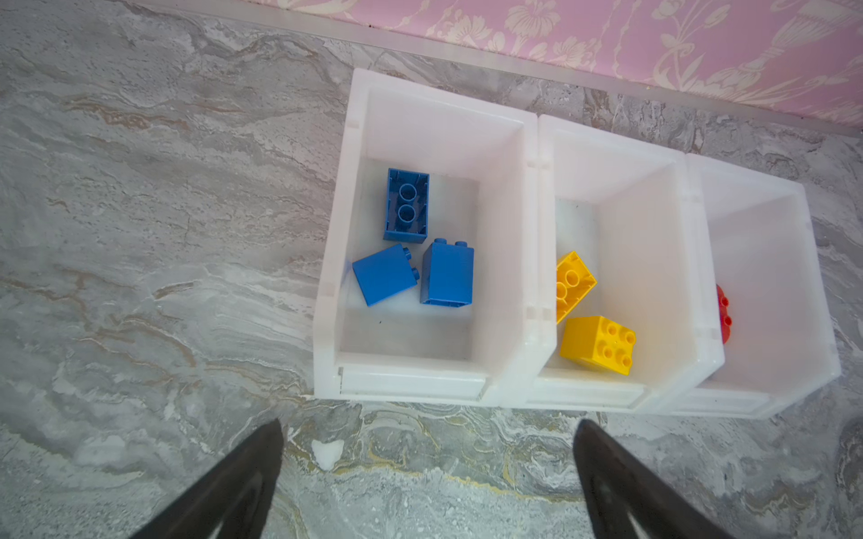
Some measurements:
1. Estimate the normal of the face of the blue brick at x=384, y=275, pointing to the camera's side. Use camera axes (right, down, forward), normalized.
[0.22, -0.20, -0.96]
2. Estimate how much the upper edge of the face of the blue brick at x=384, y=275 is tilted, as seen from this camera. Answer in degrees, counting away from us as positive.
11
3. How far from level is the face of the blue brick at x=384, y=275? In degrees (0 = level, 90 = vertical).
1°
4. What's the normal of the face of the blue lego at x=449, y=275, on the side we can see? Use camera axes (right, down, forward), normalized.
[0.21, -0.20, -0.96]
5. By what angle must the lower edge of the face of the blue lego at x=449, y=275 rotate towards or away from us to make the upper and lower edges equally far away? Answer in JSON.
{"turn": "away", "degrees": 11}
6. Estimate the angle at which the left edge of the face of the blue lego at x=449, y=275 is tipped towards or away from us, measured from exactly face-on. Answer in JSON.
{"direction": "towards", "degrees": 16}
